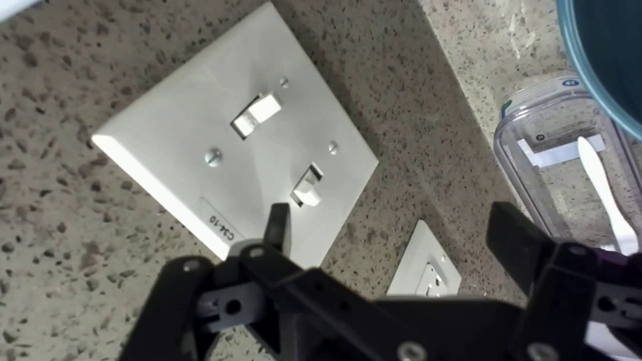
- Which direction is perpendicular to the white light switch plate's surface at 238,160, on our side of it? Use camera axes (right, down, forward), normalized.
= (0.69, -0.13, -0.71)
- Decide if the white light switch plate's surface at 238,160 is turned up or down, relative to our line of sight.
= up
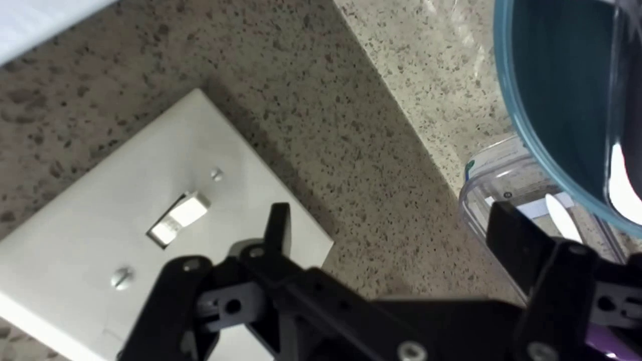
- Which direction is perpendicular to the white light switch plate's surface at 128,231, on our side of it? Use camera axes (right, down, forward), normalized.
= (0.70, -0.23, -0.68)
